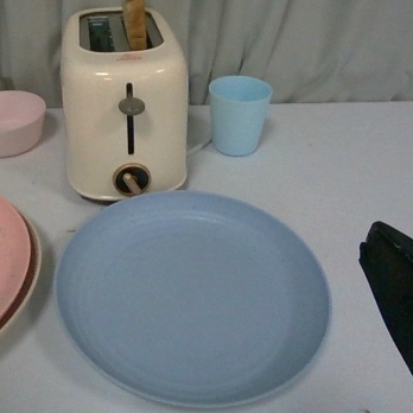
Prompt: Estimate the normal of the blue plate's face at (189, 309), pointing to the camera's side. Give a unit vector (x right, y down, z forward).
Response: [0.07, -0.77, -0.63]

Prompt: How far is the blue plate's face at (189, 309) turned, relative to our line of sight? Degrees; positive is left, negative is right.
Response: -5

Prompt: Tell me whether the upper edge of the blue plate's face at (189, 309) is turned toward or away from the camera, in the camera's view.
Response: away

